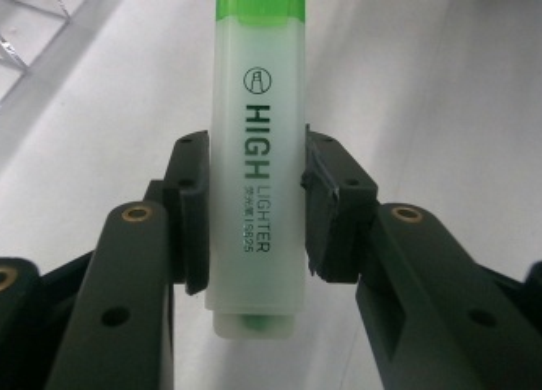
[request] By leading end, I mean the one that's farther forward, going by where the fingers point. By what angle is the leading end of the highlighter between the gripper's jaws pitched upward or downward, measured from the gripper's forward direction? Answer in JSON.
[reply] {"direction": "up", "degrees": 72}
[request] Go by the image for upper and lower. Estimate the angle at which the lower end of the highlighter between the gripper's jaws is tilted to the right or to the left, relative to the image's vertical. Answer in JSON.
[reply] {"direction": "left", "degrees": 2}
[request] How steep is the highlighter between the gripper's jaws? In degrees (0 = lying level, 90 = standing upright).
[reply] 21°.
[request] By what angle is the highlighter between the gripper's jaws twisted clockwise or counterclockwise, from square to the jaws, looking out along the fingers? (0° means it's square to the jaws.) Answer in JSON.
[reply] {"direction": "CW", "degrees": 2}
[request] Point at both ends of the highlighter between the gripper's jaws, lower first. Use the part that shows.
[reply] [253, 339] and [263, 0]
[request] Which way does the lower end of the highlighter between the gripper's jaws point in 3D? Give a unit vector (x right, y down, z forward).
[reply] [-0.03, 1.00, -0.01]
